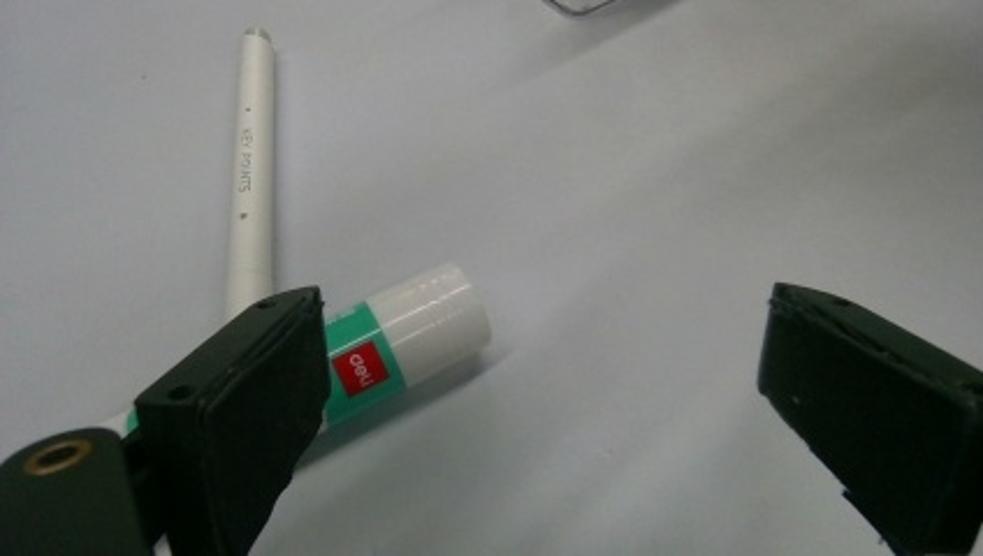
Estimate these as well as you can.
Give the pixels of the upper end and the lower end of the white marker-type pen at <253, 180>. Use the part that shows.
<259, 29> and <248, 320>
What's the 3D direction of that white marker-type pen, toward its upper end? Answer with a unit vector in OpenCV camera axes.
[-0.21, -0.84, 0.50]
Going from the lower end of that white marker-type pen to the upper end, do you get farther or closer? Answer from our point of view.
farther
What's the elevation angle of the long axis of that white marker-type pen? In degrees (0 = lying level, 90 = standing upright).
0 deg
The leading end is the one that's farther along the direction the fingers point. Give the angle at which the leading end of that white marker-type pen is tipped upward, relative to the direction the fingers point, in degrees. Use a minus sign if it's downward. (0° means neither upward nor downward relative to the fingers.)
42
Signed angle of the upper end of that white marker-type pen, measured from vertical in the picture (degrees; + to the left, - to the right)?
-2
